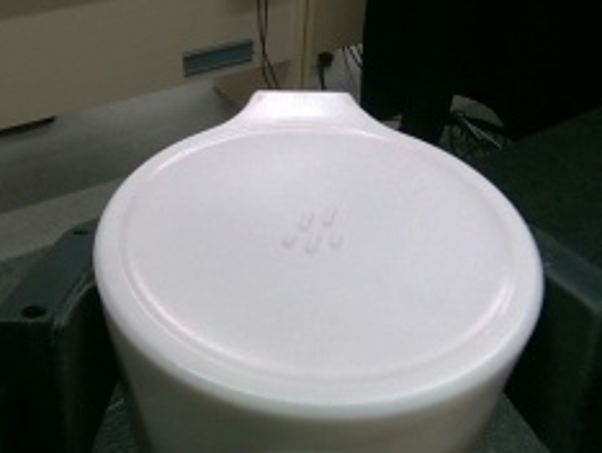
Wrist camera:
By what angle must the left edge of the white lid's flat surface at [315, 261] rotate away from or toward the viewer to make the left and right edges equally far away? turn it away from the viewer by 10°
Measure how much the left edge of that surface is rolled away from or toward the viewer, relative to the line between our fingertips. toward by 2°
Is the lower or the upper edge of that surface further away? upper
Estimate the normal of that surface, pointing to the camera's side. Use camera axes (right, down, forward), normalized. (0.11, -0.70, -0.70)
